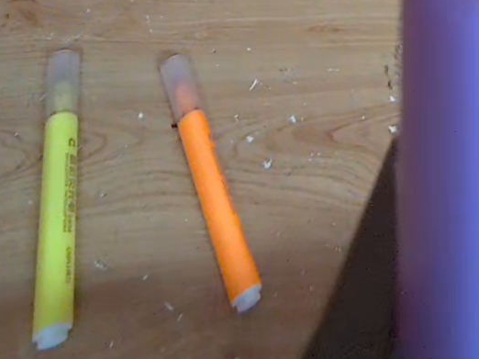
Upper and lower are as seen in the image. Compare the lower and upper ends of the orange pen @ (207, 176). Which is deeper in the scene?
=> The upper end
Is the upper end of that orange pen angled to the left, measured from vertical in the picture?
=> Yes
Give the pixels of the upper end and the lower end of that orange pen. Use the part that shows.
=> (171, 56) and (248, 309)
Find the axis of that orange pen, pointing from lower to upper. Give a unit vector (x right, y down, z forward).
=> x=-0.39, y=-0.87, z=0.29
